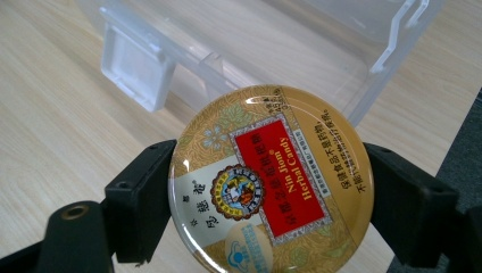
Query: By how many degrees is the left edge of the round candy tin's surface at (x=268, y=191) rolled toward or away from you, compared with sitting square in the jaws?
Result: Away by 2°
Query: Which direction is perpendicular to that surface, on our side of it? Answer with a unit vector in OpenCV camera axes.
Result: x=-0.03, y=-0.23, z=-0.97
